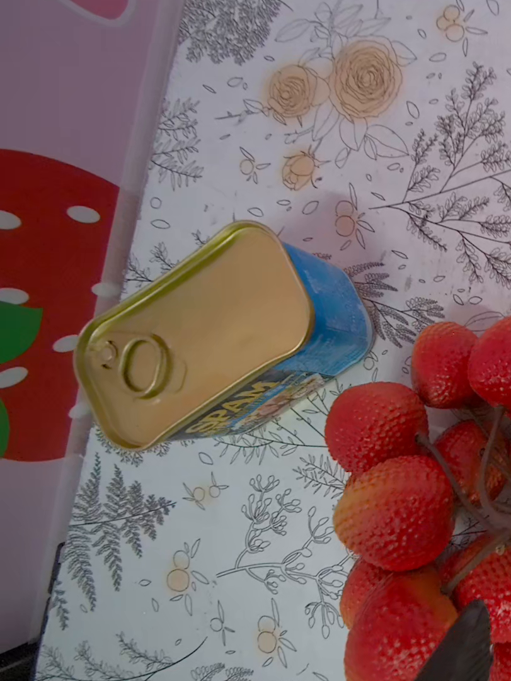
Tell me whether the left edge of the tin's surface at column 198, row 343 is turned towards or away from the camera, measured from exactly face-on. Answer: Away.
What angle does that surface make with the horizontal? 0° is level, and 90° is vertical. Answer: 1°.
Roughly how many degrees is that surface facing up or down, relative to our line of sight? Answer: 8° up.
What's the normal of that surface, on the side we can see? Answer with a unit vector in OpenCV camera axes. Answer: (-0.67, -0.11, -0.73)
